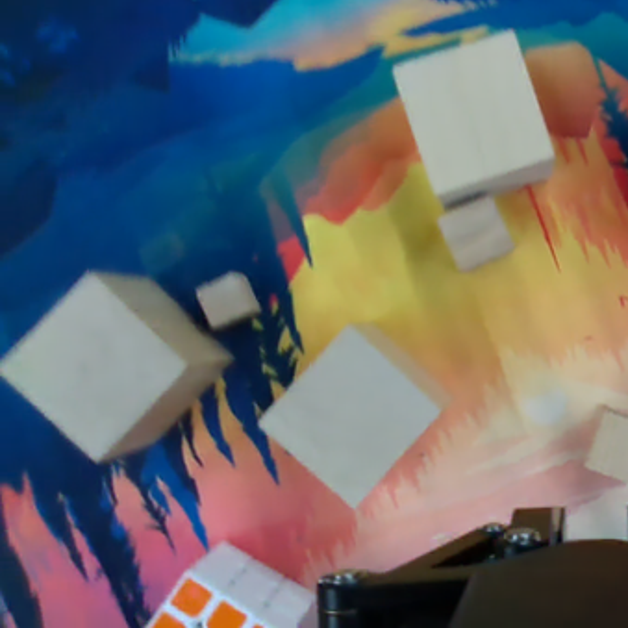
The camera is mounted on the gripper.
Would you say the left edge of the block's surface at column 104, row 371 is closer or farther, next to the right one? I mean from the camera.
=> Farther.
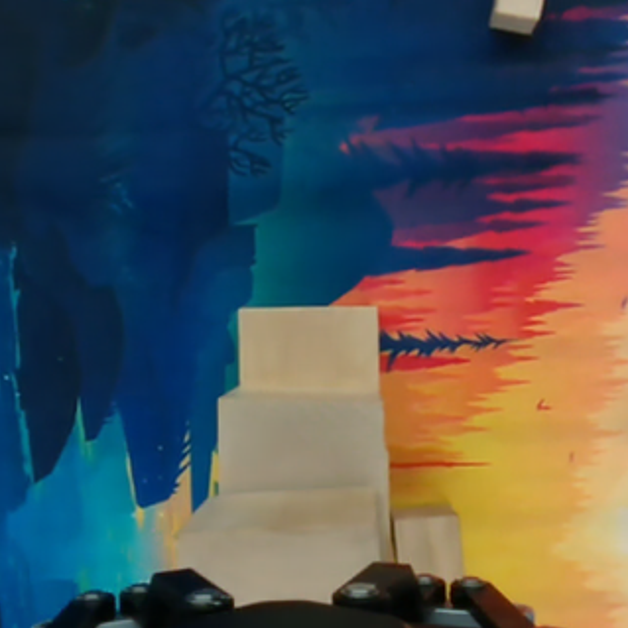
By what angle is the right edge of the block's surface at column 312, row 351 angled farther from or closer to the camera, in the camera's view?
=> 2° closer.
